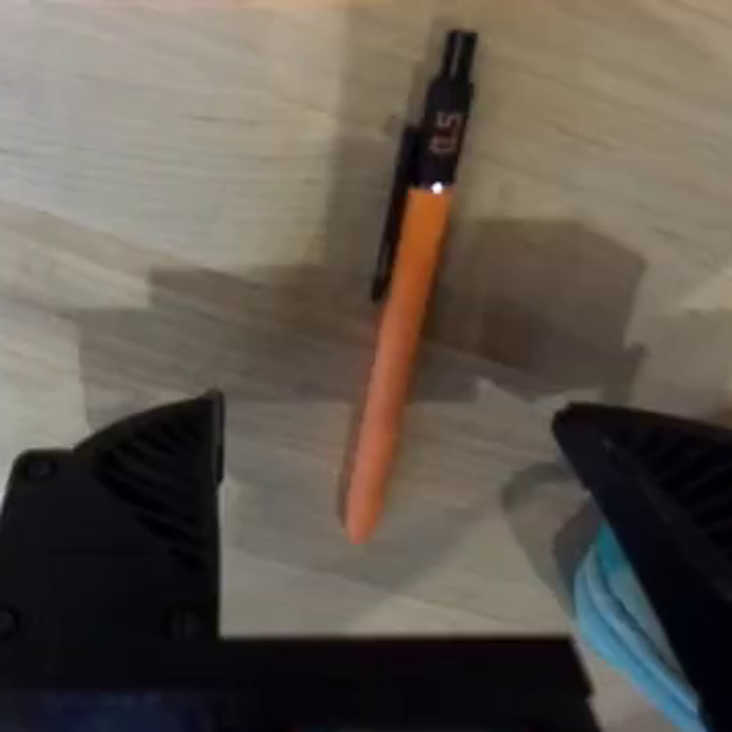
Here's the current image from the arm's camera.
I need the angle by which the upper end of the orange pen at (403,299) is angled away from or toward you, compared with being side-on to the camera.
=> toward me by 24°
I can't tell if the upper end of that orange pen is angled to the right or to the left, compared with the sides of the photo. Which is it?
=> to the right
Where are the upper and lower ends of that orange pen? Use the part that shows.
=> (454,30) and (357,543)
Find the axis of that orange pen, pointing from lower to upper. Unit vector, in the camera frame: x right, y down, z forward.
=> [0.15, -0.88, -0.46]
